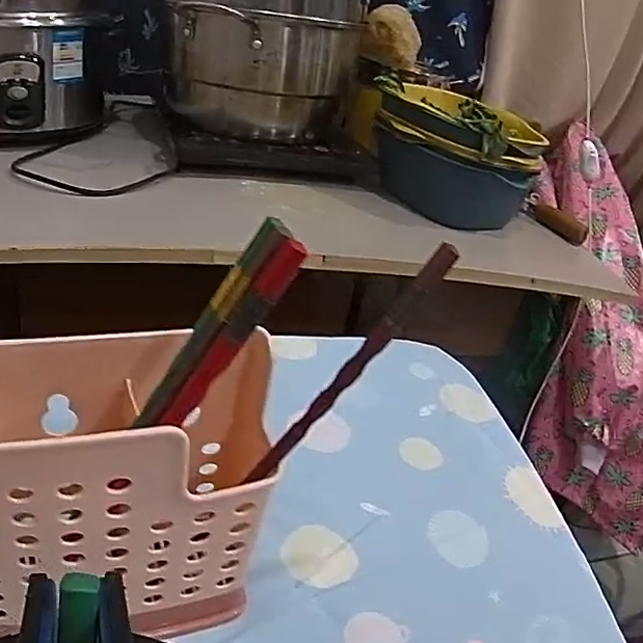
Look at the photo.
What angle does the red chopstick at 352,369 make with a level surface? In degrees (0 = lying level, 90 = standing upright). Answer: 60°
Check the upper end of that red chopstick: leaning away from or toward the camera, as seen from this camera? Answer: toward the camera
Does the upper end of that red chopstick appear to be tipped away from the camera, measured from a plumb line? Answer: yes
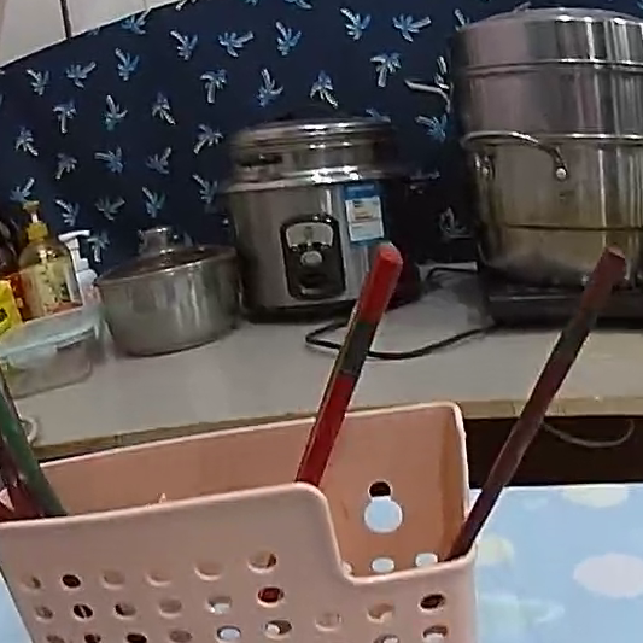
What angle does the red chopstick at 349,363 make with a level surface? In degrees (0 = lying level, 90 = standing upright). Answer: 63°
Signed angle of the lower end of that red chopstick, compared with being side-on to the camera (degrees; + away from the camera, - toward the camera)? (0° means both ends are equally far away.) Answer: 16
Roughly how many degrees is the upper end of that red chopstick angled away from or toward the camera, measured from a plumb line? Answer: toward the camera by 2°
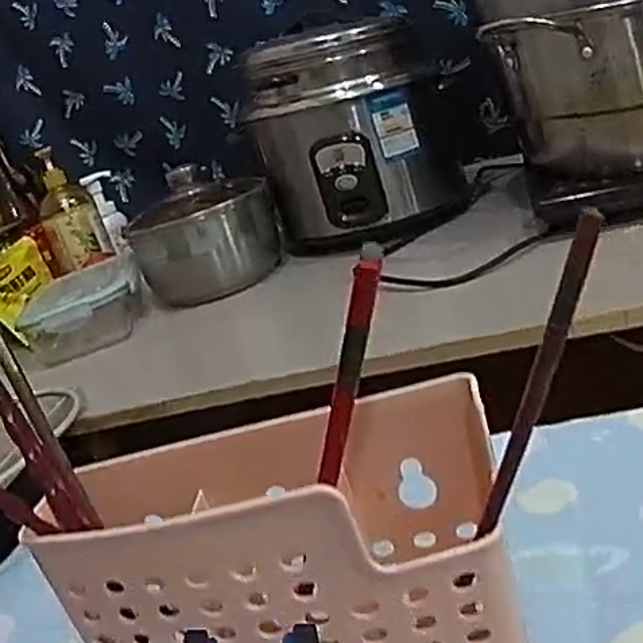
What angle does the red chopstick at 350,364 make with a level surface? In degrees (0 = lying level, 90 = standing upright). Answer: 63°
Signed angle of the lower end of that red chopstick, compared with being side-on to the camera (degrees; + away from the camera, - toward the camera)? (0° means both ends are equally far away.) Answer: 25
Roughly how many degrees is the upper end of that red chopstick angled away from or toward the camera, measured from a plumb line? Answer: toward the camera by 6°
